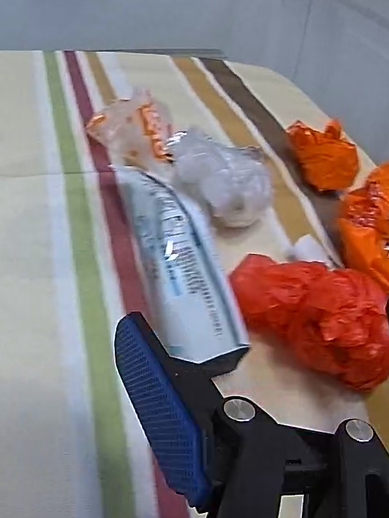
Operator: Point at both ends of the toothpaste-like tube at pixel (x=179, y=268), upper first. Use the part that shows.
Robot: (x=138, y=160) and (x=212, y=377)
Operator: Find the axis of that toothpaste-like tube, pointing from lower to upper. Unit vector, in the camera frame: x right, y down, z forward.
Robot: [-0.31, -0.77, 0.56]
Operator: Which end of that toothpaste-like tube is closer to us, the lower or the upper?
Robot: lower
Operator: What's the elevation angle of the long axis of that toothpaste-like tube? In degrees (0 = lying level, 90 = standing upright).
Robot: 3 degrees
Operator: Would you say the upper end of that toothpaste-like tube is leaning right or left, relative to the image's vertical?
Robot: left
